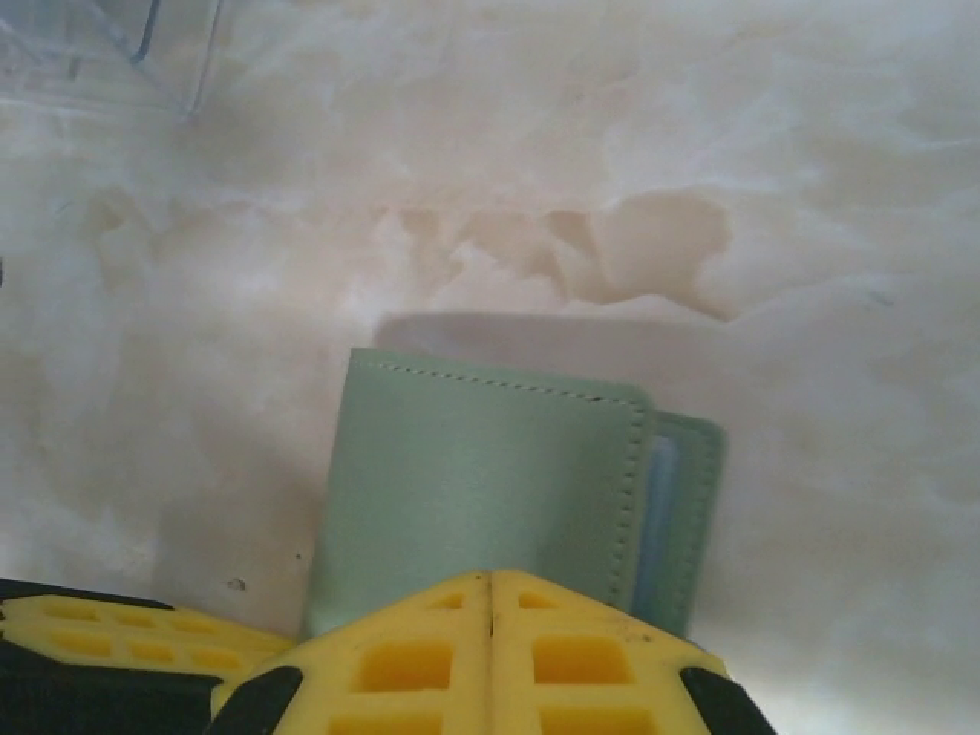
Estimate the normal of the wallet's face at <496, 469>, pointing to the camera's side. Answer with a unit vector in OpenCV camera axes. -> (-0.48, -0.10, -0.87)
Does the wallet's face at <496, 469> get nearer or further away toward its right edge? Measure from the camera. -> nearer
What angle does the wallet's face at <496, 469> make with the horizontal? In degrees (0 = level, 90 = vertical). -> 15°
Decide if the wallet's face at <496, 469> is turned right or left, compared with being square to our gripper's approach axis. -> left
